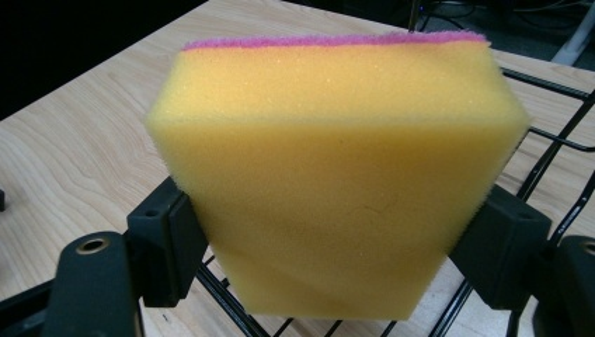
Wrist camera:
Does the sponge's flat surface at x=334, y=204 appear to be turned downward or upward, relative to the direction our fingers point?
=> down
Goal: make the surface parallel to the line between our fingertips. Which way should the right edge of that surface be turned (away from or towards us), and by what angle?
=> turn it 5 deg away from us
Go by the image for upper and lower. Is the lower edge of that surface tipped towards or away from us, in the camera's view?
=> away
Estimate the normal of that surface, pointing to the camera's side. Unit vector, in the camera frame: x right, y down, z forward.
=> [-0.08, 0.74, -0.66]
